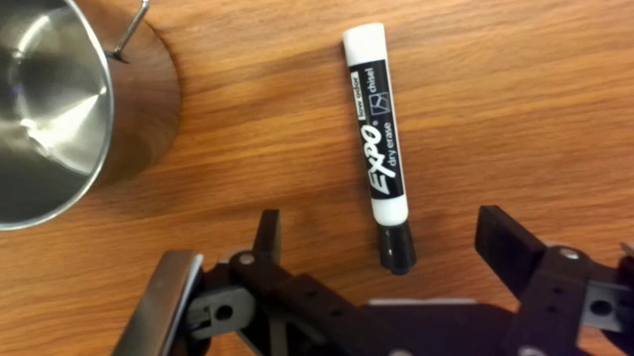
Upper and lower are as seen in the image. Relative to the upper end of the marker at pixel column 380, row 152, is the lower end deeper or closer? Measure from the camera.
deeper

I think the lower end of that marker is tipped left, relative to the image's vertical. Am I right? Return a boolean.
false

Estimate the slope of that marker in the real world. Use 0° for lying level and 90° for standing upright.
2 deg

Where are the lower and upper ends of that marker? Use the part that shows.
column 400, row 274 and column 360, row 25

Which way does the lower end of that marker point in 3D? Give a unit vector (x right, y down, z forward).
(0.20, 0.95, 0.25)

